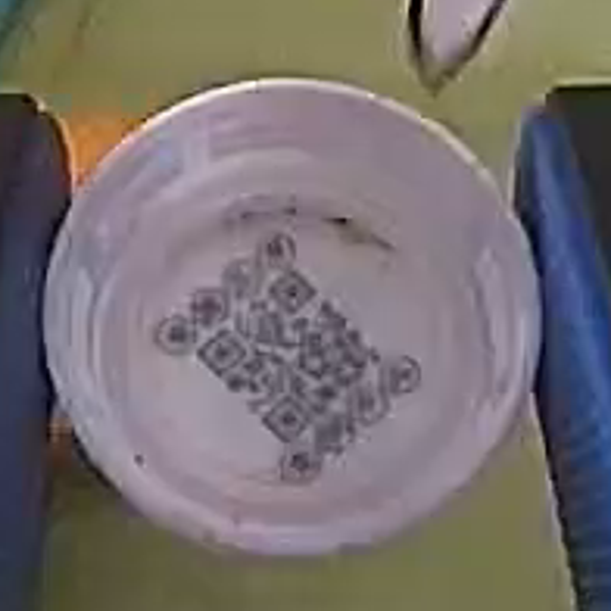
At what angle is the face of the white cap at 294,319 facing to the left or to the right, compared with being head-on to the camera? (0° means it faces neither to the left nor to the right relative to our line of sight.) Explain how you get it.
Normal (right, down, forward): [-0.18, 0.03, -0.98]
Result: 11 degrees left.
